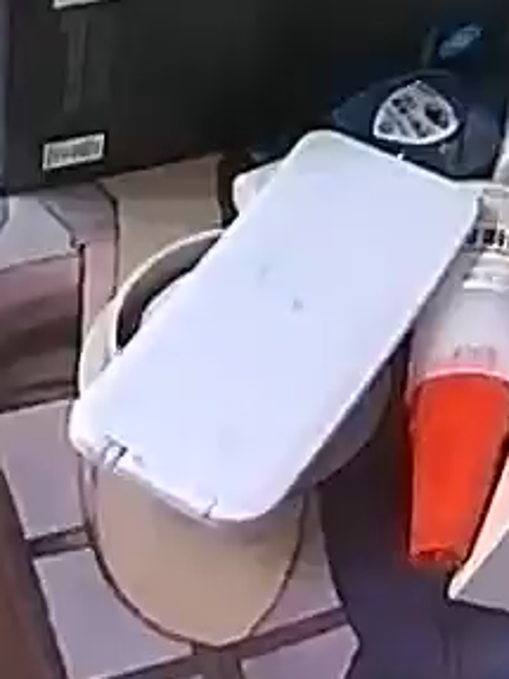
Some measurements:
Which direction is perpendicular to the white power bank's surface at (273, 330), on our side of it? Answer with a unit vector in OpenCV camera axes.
(0.14, -0.49, -0.86)

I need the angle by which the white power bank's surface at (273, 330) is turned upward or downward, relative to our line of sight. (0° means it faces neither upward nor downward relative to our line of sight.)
upward by 30°

